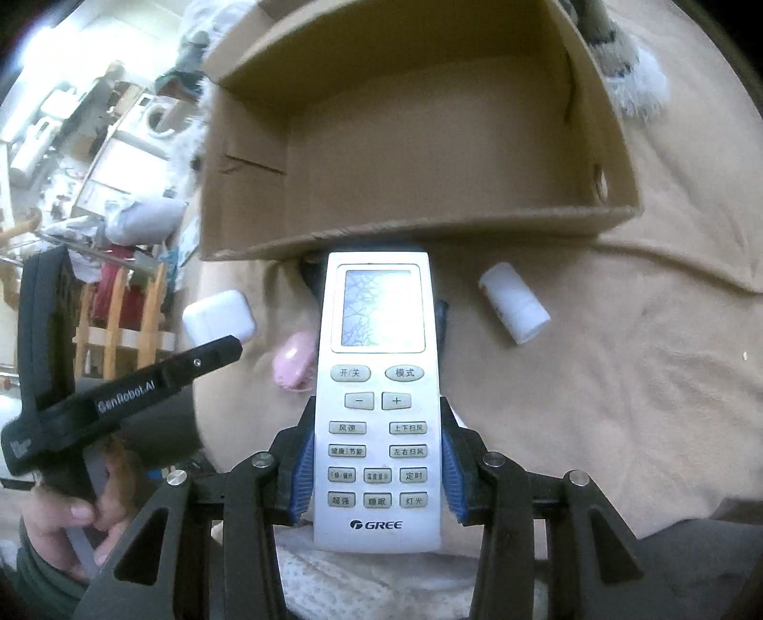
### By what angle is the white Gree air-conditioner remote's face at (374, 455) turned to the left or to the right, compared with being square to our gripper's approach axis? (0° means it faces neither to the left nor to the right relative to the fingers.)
2 degrees to the left

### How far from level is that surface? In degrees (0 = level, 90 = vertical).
28 degrees

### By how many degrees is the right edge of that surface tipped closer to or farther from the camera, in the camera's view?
2 degrees closer to the camera

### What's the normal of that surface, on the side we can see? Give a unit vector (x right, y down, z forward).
[-0.01, -0.46, -0.89]

